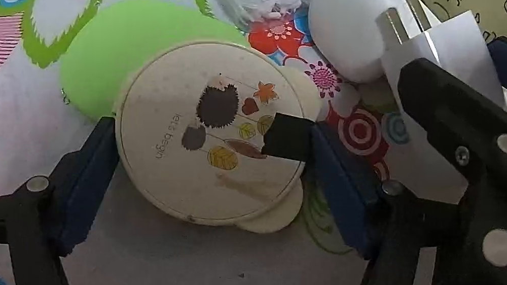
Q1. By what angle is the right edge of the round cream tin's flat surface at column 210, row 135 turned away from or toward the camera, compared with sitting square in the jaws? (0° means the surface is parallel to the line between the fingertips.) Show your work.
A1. Normal (right, down, forward): [0.24, -0.23, -0.94]
Line between the fingertips: [0.99, -0.02, 0.14]
Result: Away by 6°

